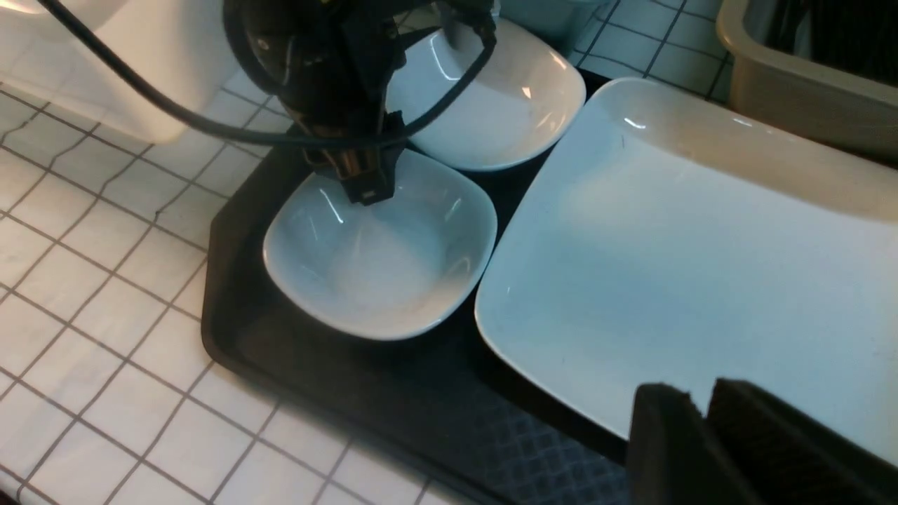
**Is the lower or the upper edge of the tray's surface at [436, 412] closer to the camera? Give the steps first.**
Normal (right, down, forward): x=-0.03, y=-0.49, z=-0.87
Result: Lower

